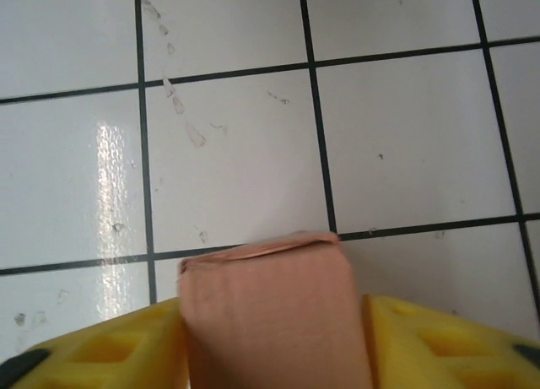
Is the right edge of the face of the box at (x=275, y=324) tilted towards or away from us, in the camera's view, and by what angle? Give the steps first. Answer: Normal (right, down, forward): (-0.05, -0.13, -0.99)
Result: 2 degrees towards
